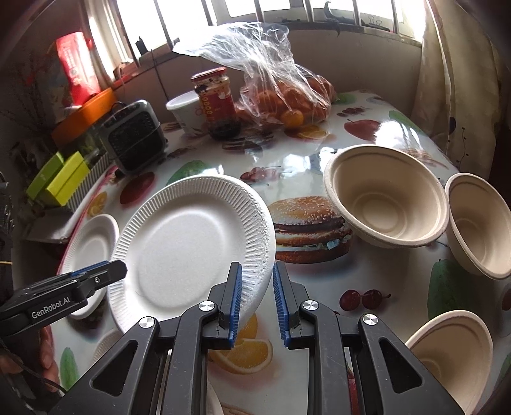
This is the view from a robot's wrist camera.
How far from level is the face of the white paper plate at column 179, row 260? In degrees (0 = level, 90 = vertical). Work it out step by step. Normal (right, down, forward): x=-0.25, y=-0.58, z=-0.77
Up: x=-0.19, y=-0.65, z=-0.74
Result: 5 degrees
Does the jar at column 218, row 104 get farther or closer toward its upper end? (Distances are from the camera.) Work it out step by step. Ends: upper column 208, row 70; lower column 227, row 139
Axis, lower to upper (right, down, forward): x=-0.15, y=-0.66, z=-0.74
Result: closer
